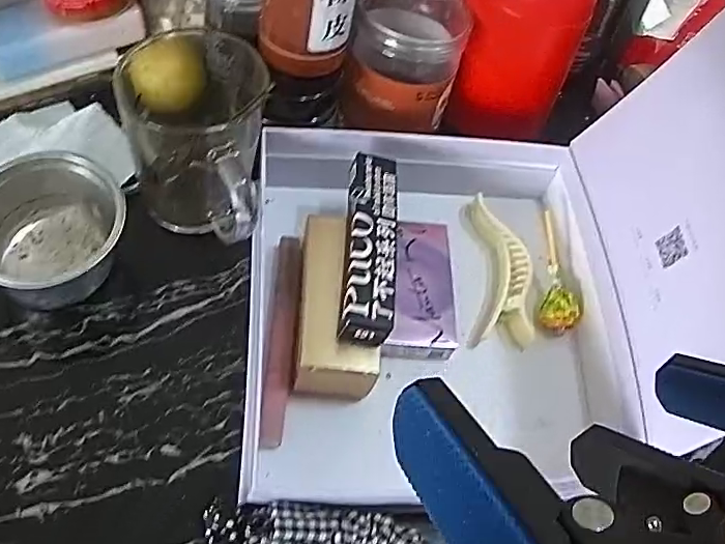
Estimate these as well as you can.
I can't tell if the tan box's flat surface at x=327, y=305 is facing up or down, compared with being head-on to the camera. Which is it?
up
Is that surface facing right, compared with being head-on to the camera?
yes
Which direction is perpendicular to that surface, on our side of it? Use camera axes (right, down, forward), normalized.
(0.19, -0.52, -0.83)
